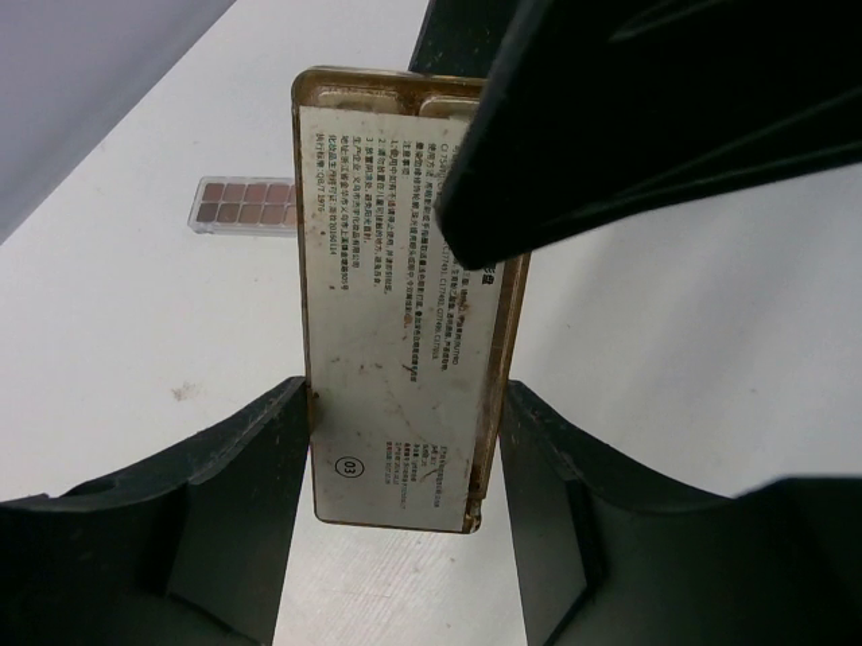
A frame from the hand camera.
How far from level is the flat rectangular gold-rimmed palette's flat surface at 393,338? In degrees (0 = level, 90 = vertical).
49 degrees

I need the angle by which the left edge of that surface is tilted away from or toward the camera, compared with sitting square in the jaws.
Away by 4 degrees

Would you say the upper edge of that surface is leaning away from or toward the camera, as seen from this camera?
Toward

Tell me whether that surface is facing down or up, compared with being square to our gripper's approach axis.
Up

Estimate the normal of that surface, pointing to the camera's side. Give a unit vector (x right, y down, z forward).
x=-0.06, y=0.50, z=-0.86

